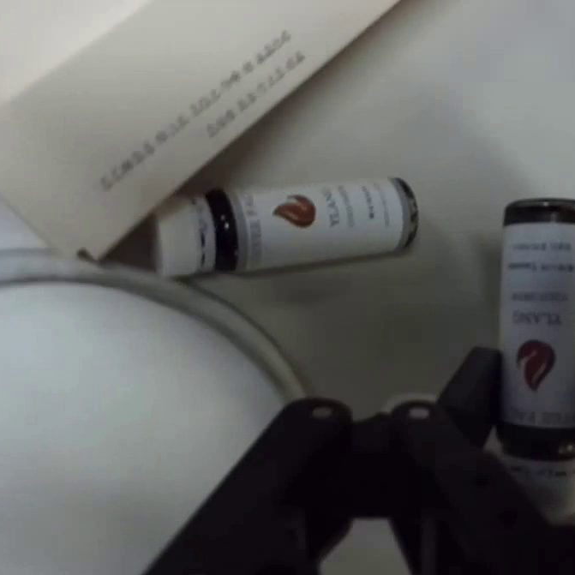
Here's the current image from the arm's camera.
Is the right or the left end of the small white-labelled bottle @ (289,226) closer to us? left
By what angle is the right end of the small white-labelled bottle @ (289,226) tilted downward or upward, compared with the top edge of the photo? 6 degrees up
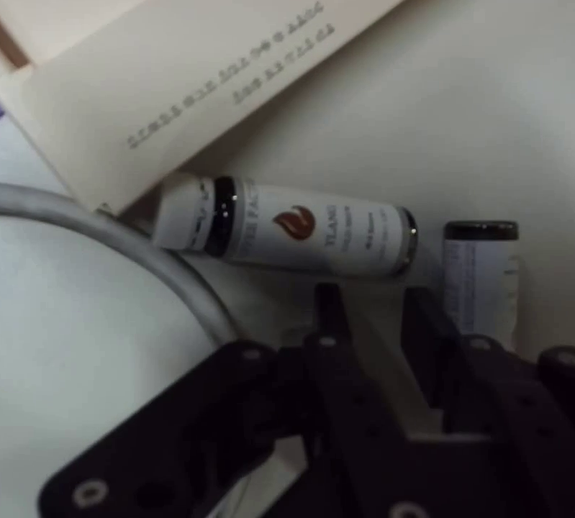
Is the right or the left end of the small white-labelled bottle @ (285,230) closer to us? left
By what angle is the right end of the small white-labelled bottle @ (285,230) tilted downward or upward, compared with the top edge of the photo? 8 degrees down
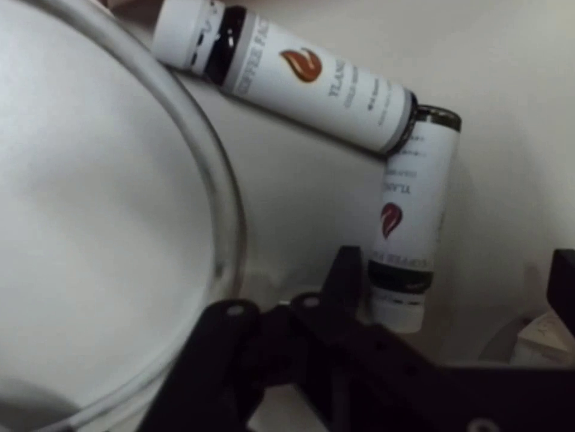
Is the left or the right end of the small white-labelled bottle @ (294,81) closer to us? left
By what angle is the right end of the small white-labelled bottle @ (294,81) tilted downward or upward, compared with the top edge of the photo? 24 degrees down
